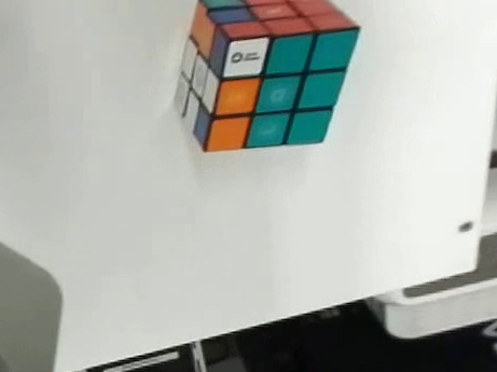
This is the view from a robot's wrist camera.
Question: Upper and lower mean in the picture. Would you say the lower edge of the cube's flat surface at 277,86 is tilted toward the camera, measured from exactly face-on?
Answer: no

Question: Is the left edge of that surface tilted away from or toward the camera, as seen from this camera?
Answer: toward

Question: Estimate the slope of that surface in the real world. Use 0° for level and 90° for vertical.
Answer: 0 degrees

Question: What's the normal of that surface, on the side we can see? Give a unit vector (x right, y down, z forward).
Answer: [0.31, 0.52, -0.80]

